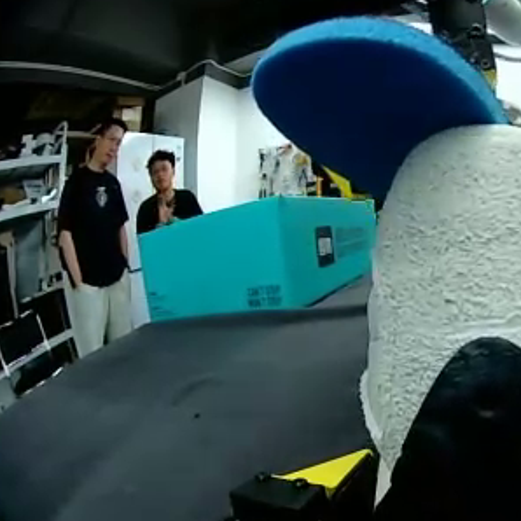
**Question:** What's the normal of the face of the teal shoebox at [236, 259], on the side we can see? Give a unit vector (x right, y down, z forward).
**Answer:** [-0.58, 0.14, -0.80]

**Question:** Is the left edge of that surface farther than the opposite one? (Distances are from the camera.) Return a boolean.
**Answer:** True

